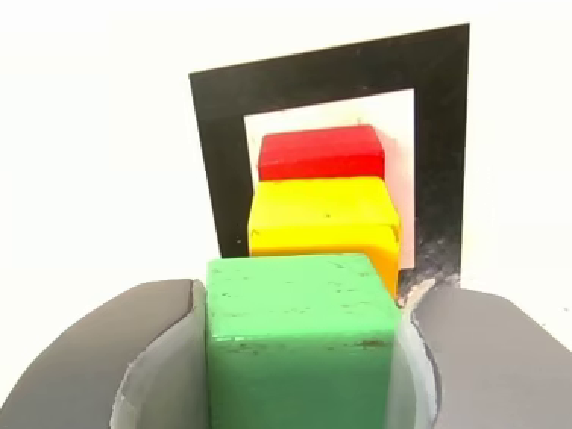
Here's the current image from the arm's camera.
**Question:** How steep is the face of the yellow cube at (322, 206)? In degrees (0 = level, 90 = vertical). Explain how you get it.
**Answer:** Normal (right, down, forward): [-0.04, -0.94, -0.35]
Up: [0.00, 0.33, -0.94]
Result: 89 degrees

